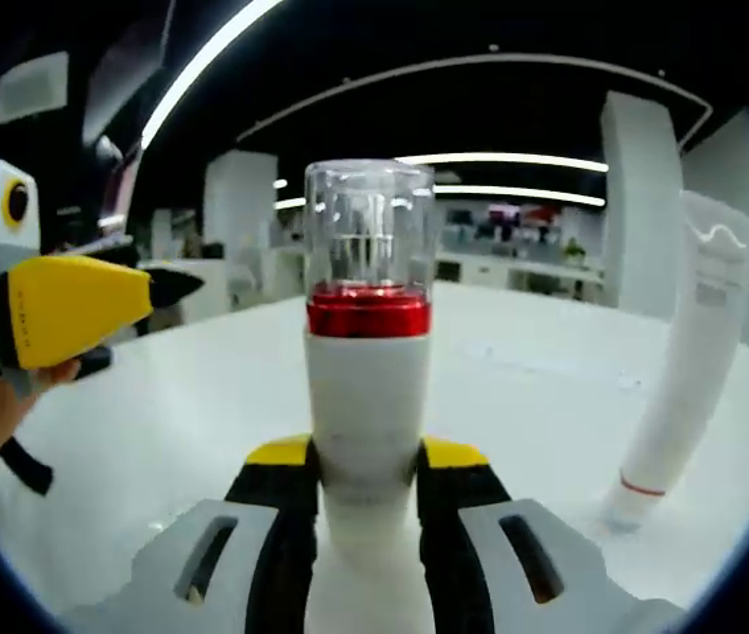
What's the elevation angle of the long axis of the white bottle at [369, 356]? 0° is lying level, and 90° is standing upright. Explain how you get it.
Ends: lower [367, 550]; upper [370, 161]
Axis, upper to lower (right, down, forward): x=-0.01, y=0.99, z=0.16
Up: x=0.02, y=-0.96, z=-0.29
Result: 82°.
